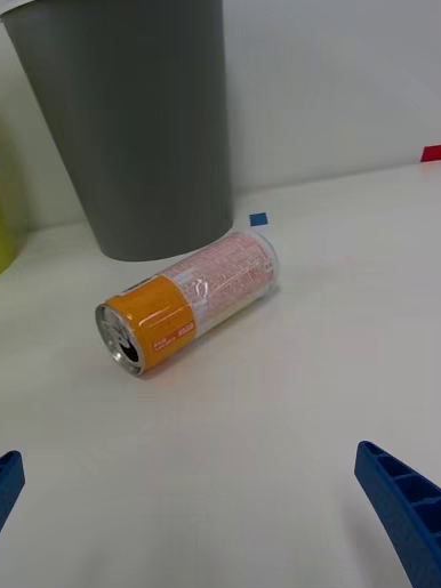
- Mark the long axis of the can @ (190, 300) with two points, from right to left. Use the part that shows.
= (273, 249) and (109, 351)
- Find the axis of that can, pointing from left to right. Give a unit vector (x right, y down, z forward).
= [0.70, -0.45, 0.56]
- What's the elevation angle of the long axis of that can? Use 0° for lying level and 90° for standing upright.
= 1 degree
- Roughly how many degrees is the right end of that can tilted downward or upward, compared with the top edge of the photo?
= 32 degrees upward
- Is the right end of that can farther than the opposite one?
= yep
